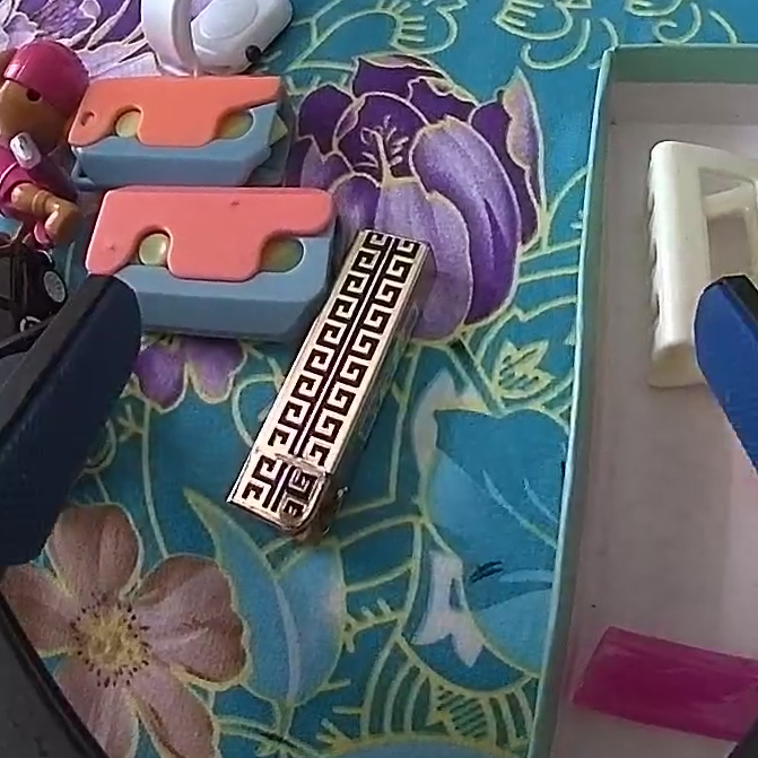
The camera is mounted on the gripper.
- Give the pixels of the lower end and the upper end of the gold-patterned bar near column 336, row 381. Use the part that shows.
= column 274, row 529 and column 397, row 232
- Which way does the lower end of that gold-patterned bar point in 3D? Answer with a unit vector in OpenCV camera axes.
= x=-0.34, y=0.90, z=-0.26
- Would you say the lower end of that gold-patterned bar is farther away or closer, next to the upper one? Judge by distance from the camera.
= Closer
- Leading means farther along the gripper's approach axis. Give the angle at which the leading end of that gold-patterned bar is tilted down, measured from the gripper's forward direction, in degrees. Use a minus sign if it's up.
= -34
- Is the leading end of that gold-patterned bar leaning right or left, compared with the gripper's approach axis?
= Right
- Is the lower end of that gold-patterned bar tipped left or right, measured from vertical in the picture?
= Left
